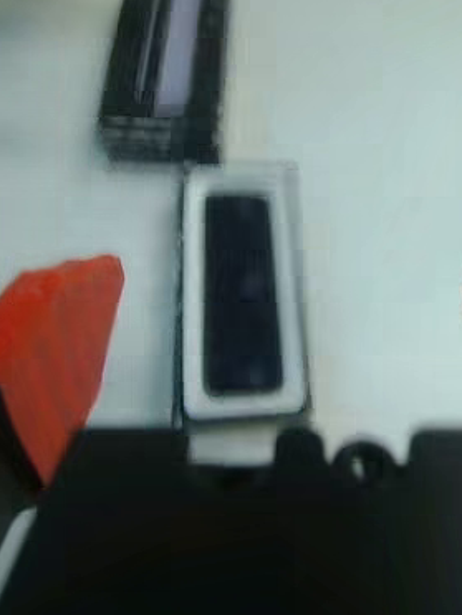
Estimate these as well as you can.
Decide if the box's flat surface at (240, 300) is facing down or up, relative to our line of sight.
up

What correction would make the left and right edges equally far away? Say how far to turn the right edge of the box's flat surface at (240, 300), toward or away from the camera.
turn it 1° away from the camera

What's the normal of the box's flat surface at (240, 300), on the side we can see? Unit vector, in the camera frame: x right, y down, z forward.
[-0.03, -0.39, -0.92]

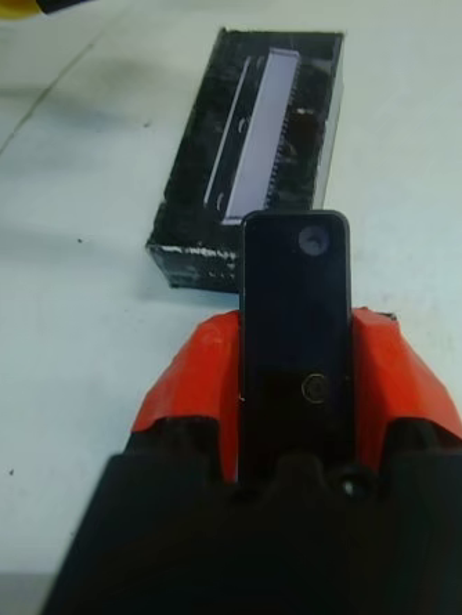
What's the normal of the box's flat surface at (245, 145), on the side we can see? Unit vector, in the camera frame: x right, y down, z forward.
[-0.20, -0.47, -0.86]

